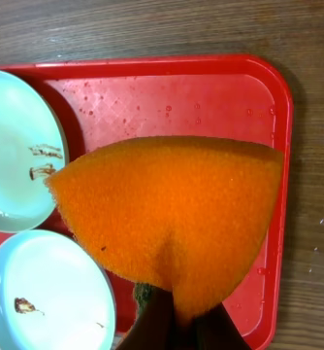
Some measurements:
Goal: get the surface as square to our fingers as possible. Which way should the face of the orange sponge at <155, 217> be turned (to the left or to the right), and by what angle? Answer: turn it right by 11 degrees
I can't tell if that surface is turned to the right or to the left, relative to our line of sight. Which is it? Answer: left
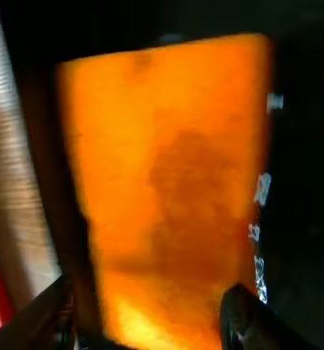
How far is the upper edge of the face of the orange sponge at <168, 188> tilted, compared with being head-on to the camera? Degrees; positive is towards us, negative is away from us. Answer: 17
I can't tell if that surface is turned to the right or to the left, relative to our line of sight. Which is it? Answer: left
